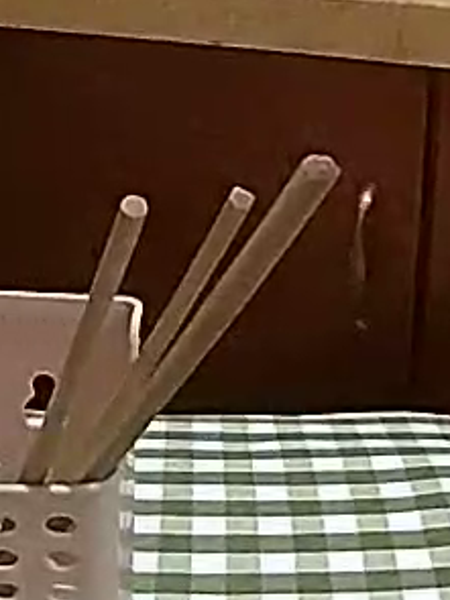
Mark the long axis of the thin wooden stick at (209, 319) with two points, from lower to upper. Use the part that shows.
(83, 476) and (332, 159)

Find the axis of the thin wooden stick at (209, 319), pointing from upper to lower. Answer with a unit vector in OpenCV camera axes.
(-0.49, 0.63, 0.60)

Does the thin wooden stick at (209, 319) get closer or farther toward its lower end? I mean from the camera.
farther

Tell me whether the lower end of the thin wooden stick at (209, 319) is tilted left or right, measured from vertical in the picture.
left

